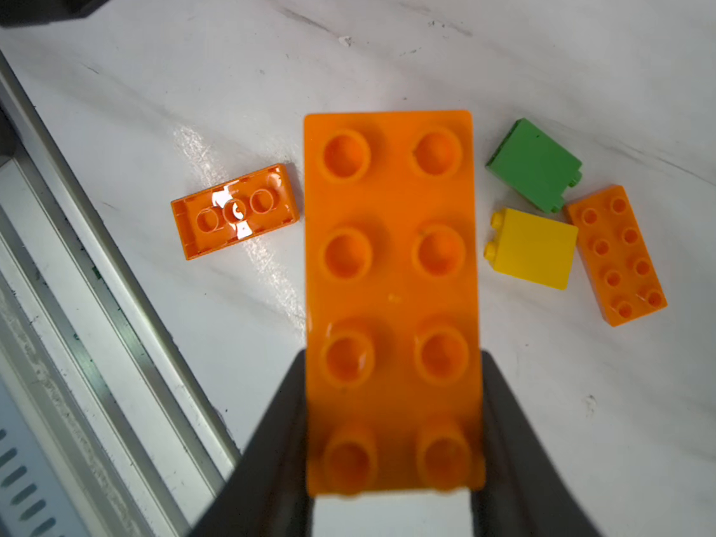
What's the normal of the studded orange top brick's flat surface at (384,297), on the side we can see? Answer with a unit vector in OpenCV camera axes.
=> x=-0.07, y=0.14, z=-0.99
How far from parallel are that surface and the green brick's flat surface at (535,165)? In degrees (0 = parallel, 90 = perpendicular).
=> 6 deg
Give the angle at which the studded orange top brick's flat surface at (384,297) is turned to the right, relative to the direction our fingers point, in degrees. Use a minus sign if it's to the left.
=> 1
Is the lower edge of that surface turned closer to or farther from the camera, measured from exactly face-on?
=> farther
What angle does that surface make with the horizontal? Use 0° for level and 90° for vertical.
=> 5 deg
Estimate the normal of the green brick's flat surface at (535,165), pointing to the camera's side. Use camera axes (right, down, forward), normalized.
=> x=-0.12, y=0.23, z=-0.97
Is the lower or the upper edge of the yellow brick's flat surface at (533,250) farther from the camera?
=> the lower edge
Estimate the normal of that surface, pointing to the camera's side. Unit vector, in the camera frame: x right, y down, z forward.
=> x=-0.09, y=0.24, z=-0.97
